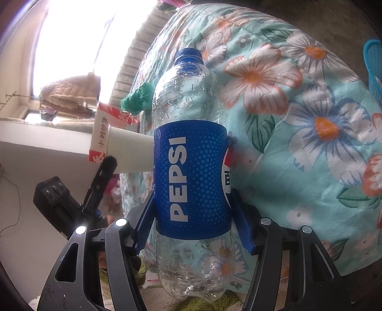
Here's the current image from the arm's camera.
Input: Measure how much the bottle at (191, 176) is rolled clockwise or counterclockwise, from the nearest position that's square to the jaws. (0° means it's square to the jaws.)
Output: CCW by 3°
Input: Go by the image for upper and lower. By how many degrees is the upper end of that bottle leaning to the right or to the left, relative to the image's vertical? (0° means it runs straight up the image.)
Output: left by 3°
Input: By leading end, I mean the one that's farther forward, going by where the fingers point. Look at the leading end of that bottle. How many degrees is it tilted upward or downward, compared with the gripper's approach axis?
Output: up by 63°
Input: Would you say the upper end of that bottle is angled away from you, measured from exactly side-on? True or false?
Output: true
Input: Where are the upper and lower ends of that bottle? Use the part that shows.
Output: (187, 47) and (198, 302)
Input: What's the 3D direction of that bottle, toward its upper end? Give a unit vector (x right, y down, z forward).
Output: [-0.04, -0.97, 0.22]
